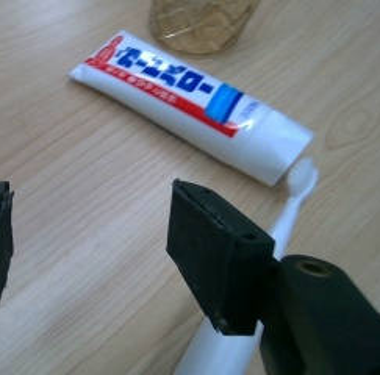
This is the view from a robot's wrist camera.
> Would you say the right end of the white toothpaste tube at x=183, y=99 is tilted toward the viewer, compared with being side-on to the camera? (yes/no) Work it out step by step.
Ends: right x=292, y=160; left x=84, y=44
Axis, left to right (right, down, forward): [0.80, 0.59, -0.15]
Result: yes
